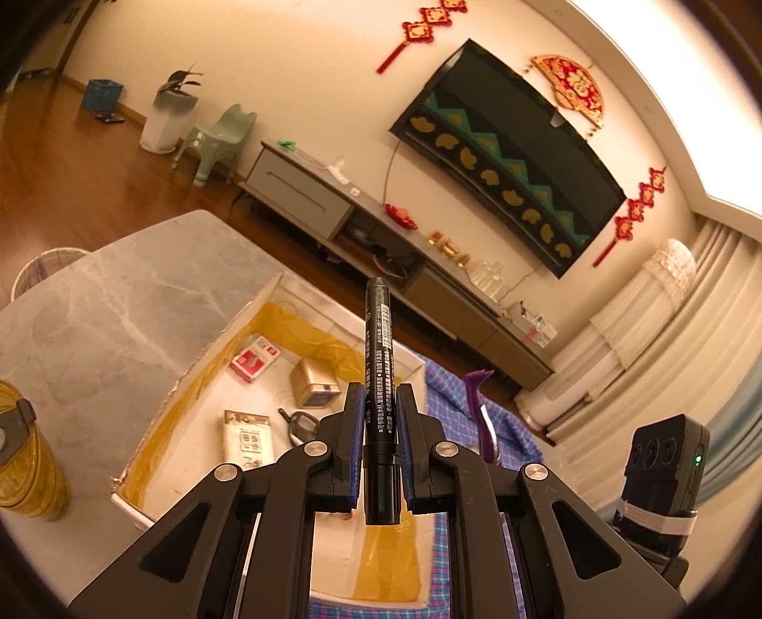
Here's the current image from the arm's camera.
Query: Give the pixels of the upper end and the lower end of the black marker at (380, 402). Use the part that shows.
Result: (378, 277) and (383, 524)
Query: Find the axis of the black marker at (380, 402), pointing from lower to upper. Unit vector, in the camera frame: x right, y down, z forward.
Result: [-0.02, -0.71, 0.70]
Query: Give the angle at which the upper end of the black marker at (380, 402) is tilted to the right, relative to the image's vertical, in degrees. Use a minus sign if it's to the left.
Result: -1
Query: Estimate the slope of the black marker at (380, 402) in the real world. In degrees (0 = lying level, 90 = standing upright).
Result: 10 degrees
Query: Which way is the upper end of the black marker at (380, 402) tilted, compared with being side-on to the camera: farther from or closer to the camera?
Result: farther
